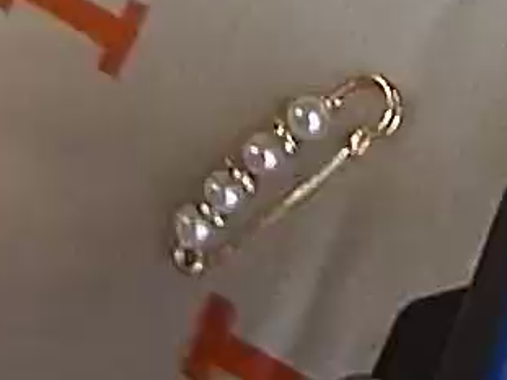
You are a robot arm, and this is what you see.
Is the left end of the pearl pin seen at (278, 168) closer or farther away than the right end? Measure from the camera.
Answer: farther away
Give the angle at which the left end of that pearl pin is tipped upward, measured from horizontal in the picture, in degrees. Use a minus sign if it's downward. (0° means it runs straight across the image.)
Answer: -38
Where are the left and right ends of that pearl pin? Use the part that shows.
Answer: (167, 256) and (391, 80)
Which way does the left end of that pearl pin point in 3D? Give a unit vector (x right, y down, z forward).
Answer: x=-0.77, y=0.59, z=0.24
